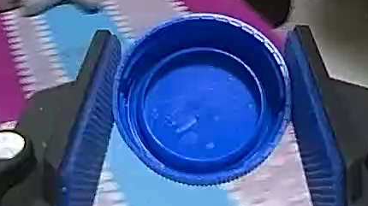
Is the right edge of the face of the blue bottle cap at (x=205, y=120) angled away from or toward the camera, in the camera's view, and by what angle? 2 degrees away
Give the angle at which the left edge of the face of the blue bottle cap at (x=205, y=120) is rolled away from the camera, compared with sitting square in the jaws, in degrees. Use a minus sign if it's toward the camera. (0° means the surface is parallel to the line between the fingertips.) -1
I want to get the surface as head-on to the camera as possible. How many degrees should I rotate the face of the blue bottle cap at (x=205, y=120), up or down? Turn it 11 degrees down
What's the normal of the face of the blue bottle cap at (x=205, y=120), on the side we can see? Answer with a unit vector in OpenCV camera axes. [0.00, -0.23, -0.97]
